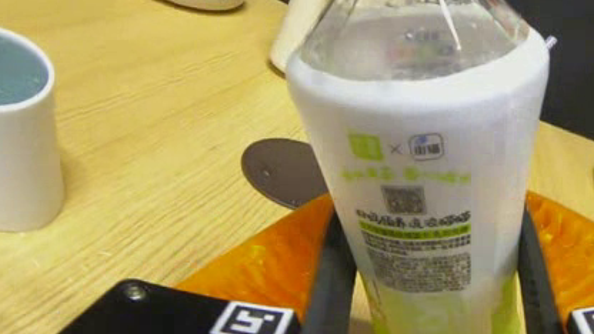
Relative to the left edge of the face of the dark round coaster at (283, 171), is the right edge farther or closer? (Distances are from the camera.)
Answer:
Farther
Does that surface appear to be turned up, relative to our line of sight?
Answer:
Yep
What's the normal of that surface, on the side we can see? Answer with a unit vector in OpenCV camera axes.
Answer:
(0.27, -0.70, -0.66)
